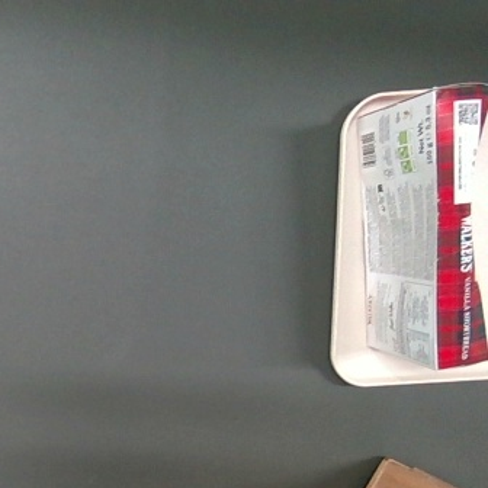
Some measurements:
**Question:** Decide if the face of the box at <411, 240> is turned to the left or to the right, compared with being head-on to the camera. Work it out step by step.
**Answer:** Normal (right, down, forward): x=-0.96, y=0.11, z=-0.24
Result: left

